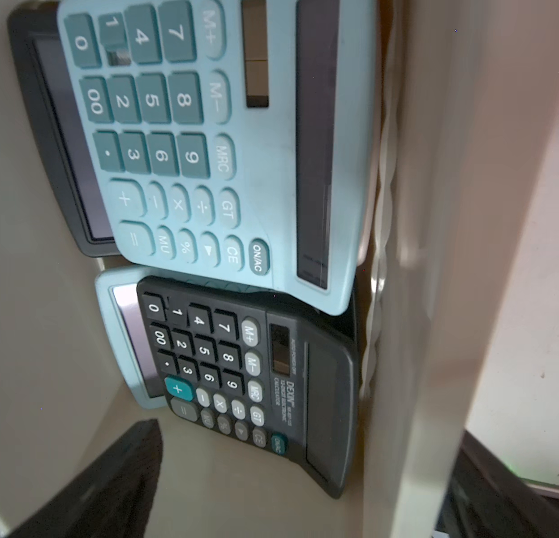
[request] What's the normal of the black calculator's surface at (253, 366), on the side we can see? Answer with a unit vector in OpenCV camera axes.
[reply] x=-0.40, y=0.40, z=-0.82
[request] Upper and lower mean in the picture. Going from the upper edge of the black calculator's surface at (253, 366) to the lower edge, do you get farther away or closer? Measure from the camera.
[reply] Farther away
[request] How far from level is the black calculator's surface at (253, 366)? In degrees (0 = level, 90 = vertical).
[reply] 8°
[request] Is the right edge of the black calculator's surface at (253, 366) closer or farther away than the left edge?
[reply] Closer
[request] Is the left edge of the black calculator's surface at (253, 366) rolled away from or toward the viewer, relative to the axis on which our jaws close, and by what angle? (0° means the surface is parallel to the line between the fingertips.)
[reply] Away by 20°
